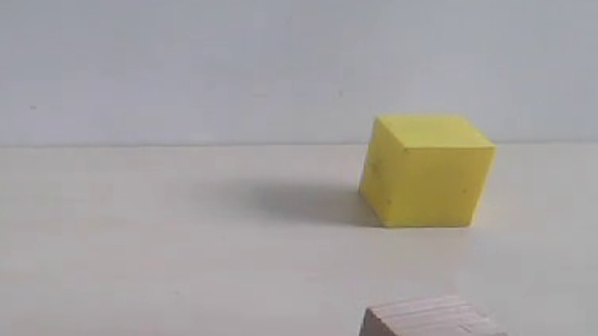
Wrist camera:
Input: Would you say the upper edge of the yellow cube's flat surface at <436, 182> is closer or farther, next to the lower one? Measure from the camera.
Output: Closer.
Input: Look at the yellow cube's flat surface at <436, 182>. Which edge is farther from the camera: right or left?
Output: Right.
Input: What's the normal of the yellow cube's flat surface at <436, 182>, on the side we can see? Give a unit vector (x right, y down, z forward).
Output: x=0.23, y=0.48, z=-0.85
